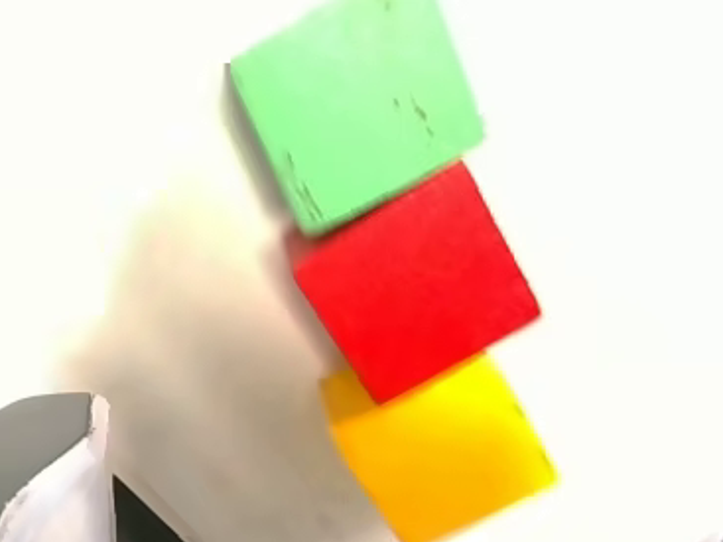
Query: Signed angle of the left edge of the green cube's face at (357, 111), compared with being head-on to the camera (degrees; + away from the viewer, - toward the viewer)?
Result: -6
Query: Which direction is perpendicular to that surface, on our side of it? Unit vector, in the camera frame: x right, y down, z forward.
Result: [0.12, 0.18, -0.98]
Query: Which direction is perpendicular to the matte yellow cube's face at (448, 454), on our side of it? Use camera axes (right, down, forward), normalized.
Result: [0.14, 0.21, -0.97]
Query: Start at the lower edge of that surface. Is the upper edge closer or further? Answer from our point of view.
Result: Closer
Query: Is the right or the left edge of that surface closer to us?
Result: Left
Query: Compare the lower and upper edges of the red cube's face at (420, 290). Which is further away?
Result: Lower
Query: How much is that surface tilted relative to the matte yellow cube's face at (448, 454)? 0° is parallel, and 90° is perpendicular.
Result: 1 degree
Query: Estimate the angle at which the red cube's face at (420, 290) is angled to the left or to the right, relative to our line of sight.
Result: 12 degrees right
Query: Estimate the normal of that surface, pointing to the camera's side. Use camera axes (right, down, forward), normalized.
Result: [0.13, 0.19, -0.97]
